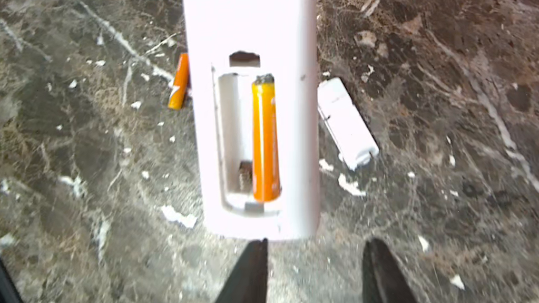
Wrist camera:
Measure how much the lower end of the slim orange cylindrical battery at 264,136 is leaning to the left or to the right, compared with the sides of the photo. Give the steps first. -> Ends: lower 267,201; upper 262,75
Result: right by 2°
